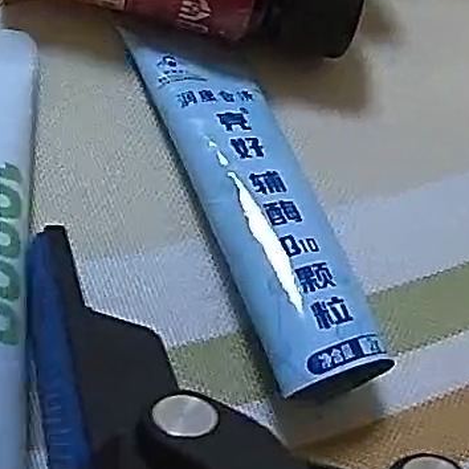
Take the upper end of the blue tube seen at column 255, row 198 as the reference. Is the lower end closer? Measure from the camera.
Yes
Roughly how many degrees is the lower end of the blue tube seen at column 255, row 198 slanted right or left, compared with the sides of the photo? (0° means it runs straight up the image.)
27° right
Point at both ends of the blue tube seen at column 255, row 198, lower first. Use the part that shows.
column 346, row 391 and column 153, row 8
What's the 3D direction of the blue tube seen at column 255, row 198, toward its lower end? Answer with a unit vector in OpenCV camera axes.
(0.38, 0.79, -0.49)
